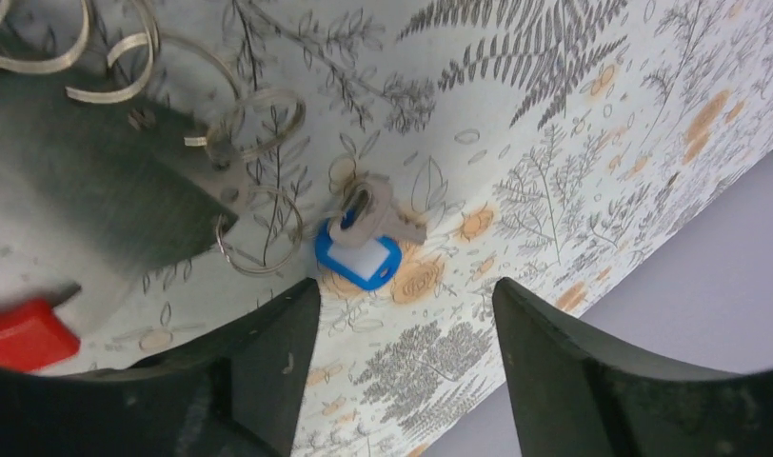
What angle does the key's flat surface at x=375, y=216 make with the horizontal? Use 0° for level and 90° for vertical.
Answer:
6 degrees.
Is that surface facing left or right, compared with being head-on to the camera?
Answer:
Right.
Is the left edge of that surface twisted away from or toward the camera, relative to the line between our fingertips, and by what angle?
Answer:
Toward by 39 degrees.
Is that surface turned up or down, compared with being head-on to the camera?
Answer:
Down.
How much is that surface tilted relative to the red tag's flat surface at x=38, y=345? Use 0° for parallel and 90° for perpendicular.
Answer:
7 degrees.
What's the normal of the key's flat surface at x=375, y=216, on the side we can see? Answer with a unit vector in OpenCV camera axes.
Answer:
x=0.61, y=0.54, z=-0.58
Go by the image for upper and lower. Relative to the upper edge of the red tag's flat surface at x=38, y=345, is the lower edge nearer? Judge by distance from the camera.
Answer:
No.
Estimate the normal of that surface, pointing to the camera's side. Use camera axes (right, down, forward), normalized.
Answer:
x=0.51, y=0.57, z=-0.64
